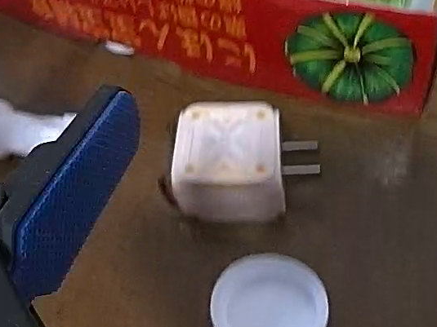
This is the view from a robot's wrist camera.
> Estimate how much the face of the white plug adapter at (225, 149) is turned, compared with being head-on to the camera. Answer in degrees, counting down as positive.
-35
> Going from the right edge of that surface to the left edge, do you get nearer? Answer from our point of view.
no
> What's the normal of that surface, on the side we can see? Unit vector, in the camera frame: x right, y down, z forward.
(-0.15, -0.54, -0.83)
